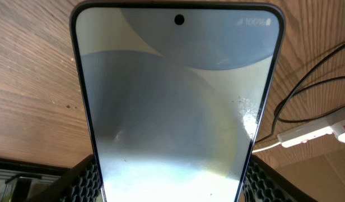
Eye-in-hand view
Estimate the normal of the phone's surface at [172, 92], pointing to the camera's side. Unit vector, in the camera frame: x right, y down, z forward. [0.02, 0.40, -0.91]
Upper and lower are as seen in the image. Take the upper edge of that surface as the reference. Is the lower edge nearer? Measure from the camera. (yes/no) no
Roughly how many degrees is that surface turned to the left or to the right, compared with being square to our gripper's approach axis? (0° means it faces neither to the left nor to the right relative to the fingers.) 0 degrees
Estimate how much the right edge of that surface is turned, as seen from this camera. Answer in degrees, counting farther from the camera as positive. 2
